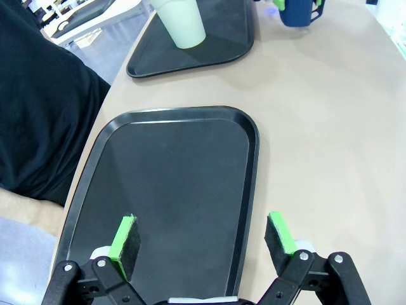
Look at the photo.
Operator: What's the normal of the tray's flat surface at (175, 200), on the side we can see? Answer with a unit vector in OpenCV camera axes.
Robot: (-0.29, -0.49, -0.83)
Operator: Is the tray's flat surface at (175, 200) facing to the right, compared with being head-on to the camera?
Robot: Nope
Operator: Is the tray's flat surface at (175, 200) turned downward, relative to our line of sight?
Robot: Nope
